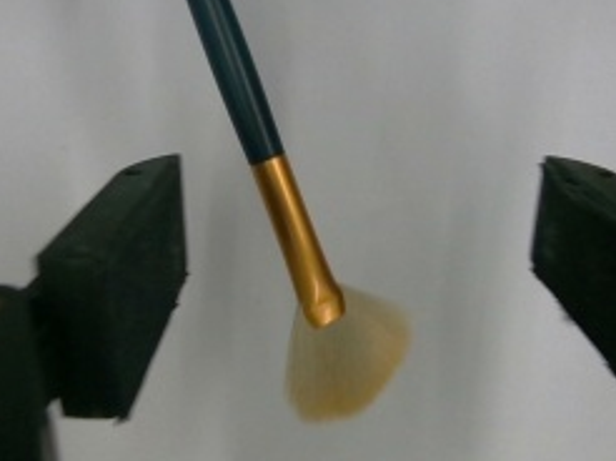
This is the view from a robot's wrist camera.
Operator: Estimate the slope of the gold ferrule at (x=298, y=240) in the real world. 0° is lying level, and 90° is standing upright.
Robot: 2 deg
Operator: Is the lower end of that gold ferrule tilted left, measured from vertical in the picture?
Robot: no
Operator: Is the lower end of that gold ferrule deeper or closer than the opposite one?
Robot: deeper
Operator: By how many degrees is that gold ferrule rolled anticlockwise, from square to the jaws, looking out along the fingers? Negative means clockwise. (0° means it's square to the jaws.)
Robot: 21
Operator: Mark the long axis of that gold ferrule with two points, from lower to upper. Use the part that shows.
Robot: (x=330, y=324) and (x=267, y=159)
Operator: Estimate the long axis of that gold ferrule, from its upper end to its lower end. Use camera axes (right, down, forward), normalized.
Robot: (0.34, 0.90, 0.25)
